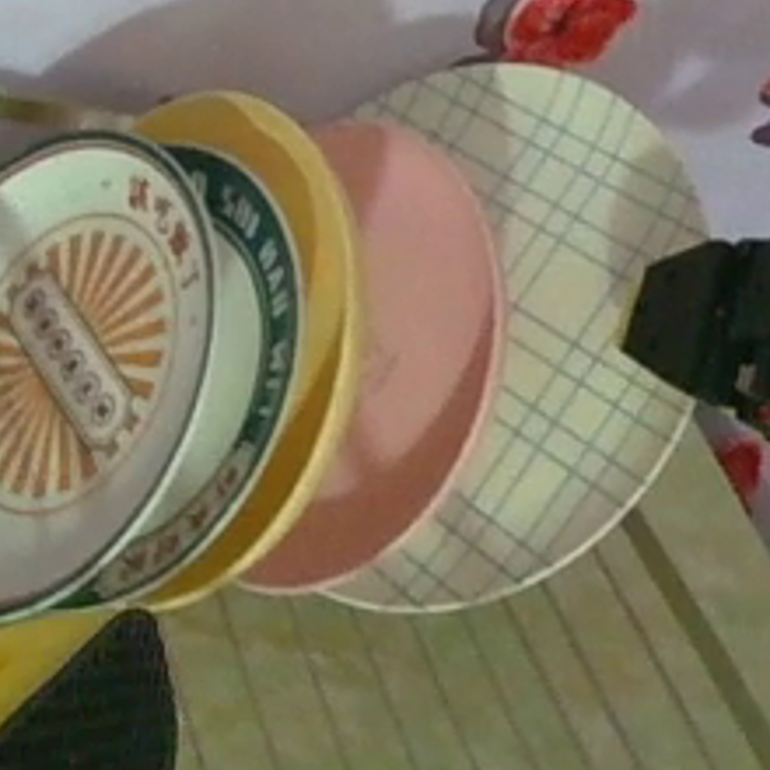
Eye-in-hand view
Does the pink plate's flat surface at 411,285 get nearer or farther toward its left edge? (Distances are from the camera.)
farther
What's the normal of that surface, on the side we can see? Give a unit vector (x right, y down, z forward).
[-0.64, 0.00, -0.76]
